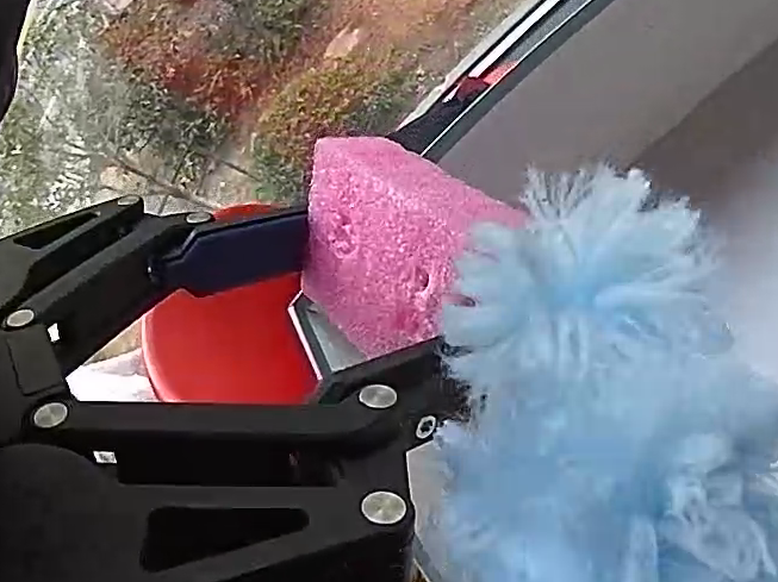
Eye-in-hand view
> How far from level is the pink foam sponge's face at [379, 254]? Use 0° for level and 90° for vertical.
25 deg
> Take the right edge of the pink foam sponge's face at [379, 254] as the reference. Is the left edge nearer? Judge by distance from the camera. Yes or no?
no
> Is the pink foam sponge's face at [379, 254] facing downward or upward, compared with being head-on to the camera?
down
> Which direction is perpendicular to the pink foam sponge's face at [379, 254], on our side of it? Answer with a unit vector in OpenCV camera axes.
[-0.84, 0.12, -0.53]
